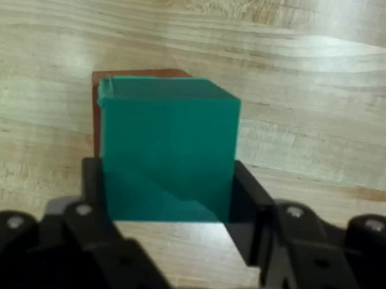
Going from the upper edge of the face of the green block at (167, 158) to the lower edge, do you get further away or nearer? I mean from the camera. Further away
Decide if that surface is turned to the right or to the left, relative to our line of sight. Right
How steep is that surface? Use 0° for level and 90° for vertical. 2°
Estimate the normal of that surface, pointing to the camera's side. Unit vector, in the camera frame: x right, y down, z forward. (0.20, 0.24, -0.95)
